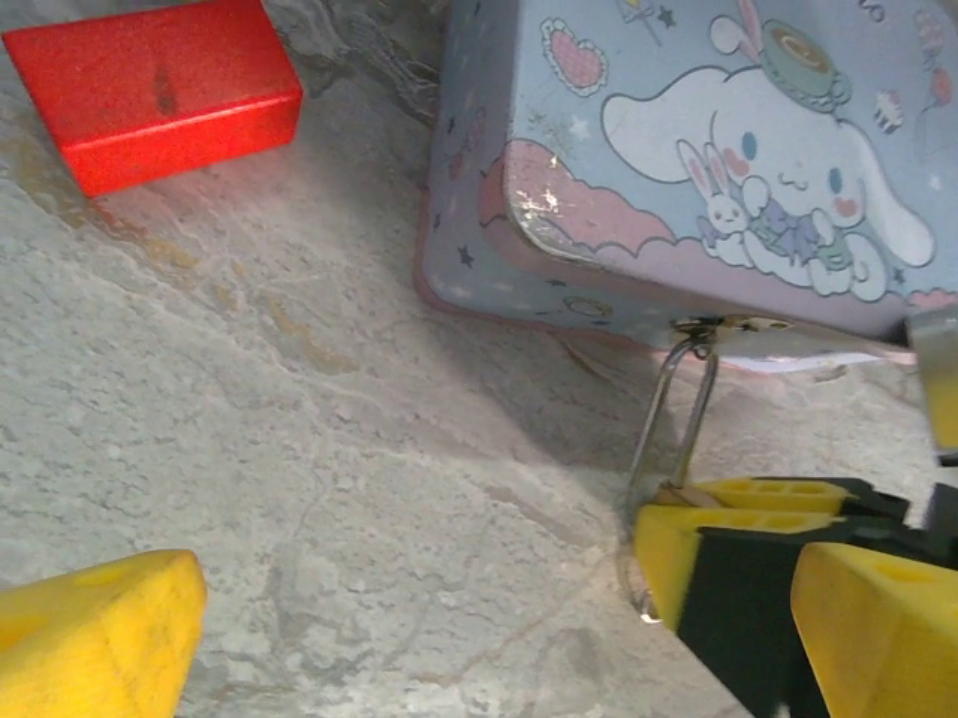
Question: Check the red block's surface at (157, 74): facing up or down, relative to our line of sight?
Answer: Up.

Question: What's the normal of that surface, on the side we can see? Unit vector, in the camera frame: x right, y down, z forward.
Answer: (0.40, -0.09, -0.91)

